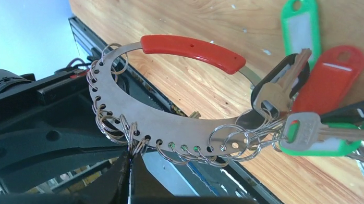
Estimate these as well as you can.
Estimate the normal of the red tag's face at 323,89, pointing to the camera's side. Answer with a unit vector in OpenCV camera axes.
(-0.38, -0.12, -0.92)
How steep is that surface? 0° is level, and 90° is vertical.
46 degrees
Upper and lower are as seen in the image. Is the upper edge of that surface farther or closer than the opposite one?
Farther
